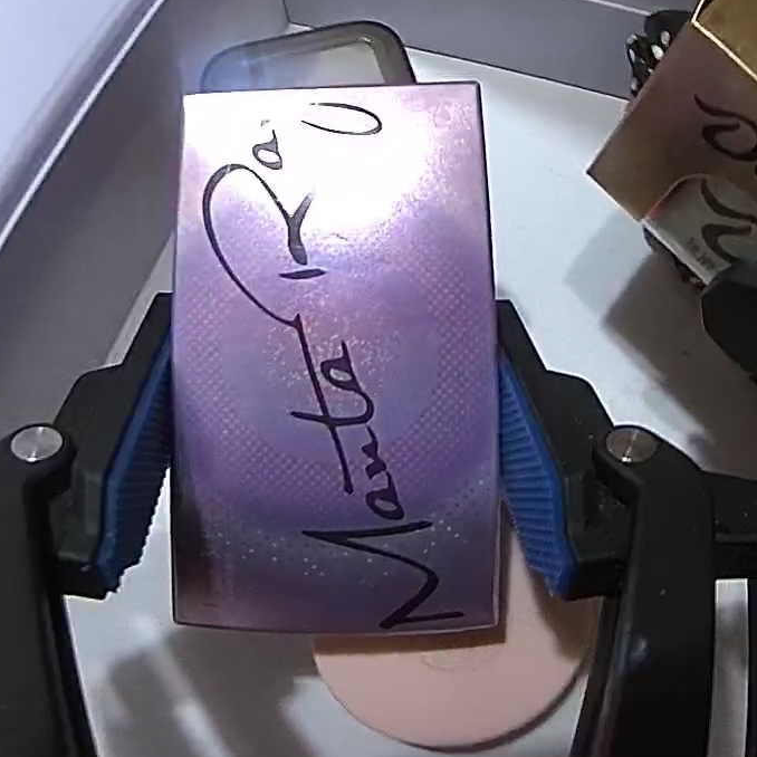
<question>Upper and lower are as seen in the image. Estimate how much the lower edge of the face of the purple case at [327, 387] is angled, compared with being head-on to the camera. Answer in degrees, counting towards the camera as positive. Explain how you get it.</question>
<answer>Normal (right, down, forward): x=0.02, y=0.04, z=-1.00
Result: -3</answer>
